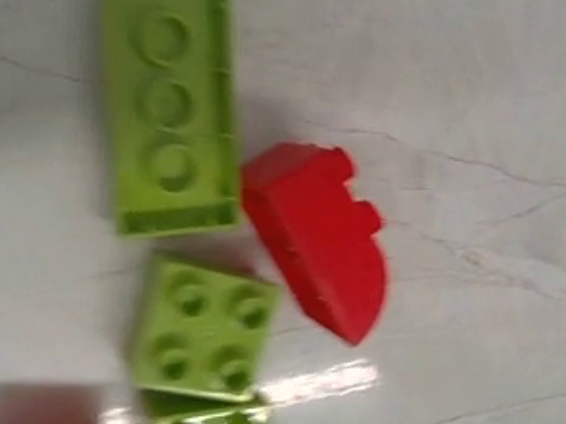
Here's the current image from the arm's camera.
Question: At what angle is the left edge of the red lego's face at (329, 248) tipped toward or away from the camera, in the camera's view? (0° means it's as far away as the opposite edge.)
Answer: 27° toward

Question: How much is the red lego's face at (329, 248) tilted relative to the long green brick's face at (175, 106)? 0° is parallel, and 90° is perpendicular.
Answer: 4°

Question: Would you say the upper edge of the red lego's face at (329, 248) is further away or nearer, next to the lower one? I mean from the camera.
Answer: nearer

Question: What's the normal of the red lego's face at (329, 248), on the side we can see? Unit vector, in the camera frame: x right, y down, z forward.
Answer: (0.40, 0.10, -0.91)

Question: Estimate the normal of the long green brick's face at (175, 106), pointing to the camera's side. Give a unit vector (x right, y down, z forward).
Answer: (0.34, 0.11, -0.94)

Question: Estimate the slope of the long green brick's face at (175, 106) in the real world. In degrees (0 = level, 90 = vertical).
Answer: 2°

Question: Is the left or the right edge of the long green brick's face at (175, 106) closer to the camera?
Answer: left

